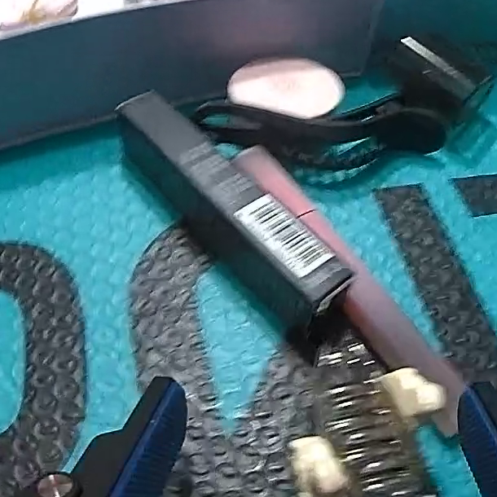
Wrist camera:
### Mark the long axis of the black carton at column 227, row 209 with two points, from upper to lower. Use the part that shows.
column 123, row 102 and column 333, row 316

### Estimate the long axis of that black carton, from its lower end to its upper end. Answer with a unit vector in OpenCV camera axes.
(-0.63, -0.65, 0.42)

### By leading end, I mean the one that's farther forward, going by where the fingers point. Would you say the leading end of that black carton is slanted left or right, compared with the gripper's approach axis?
left

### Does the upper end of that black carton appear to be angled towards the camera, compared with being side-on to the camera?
nope

